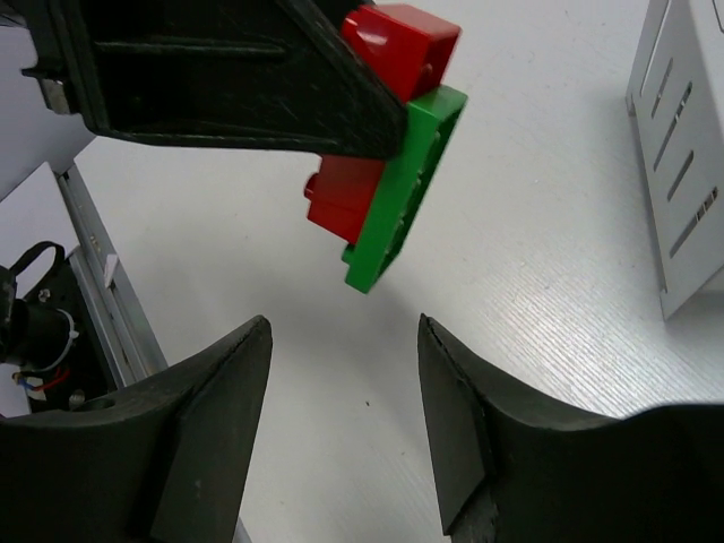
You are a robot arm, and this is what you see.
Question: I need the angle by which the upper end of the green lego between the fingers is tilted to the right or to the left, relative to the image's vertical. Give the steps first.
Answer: Ends: upper (447, 86); lower (355, 289)
Result: 25° right

